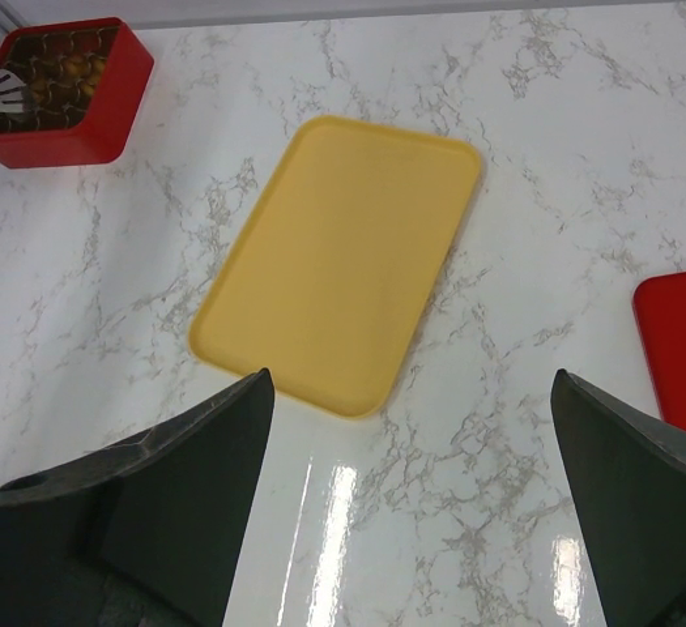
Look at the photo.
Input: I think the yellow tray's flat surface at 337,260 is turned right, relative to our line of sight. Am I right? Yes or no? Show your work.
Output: Normal (right, down, forward): [-0.30, -0.36, -0.88]
Result: No
